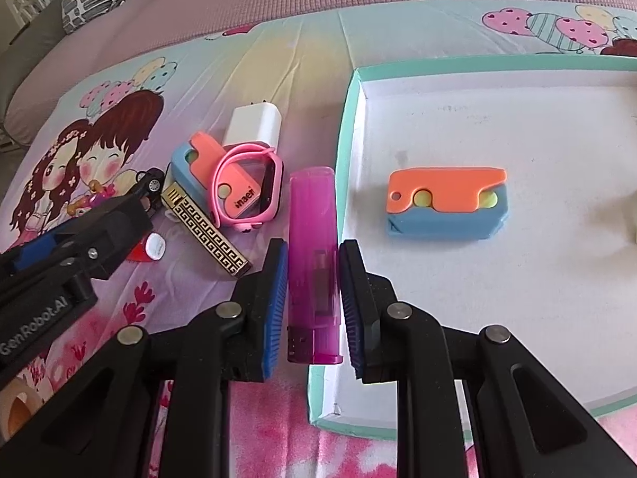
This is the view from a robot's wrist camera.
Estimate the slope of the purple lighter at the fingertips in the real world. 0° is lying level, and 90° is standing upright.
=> 5°
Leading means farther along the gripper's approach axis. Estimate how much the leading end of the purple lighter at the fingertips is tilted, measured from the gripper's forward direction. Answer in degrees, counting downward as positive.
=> -45
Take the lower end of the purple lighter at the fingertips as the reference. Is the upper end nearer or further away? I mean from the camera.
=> Further away
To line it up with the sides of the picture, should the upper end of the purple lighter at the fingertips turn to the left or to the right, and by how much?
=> Turn it to the right by 1°
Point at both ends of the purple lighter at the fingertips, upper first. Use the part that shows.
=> (312, 167) and (316, 364)
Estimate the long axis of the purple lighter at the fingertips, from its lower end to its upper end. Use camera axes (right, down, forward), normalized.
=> [-0.02, -0.96, 0.29]
